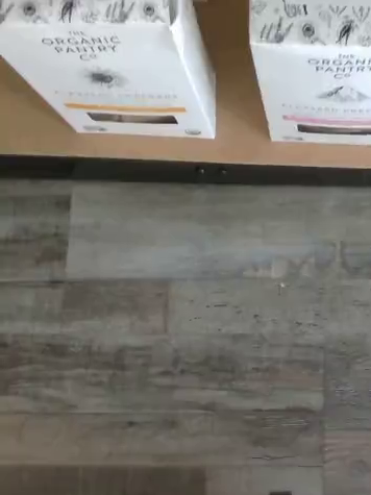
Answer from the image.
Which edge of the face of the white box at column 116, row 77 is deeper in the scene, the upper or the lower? lower
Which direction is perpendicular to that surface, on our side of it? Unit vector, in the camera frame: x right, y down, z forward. x=-0.04, y=0.98, z=-0.21
